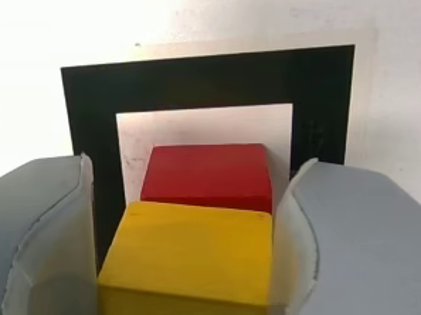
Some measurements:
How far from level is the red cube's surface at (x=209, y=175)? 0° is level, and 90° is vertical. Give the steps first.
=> Normal (right, down, forward): (-0.03, -0.90, -0.44)
Up: (-0.01, 0.40, -0.92)
Result: 88°
